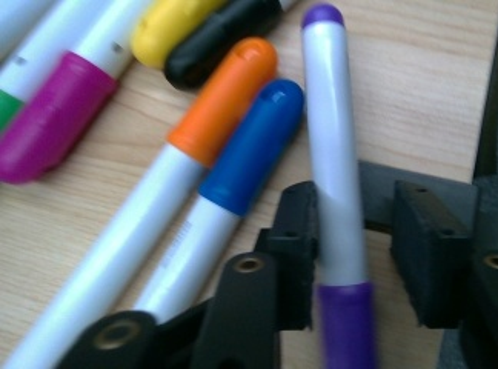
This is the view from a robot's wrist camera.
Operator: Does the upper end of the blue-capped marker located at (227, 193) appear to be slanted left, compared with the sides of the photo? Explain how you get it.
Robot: Ends: upper (291, 81); lower (155, 320)
Result: no
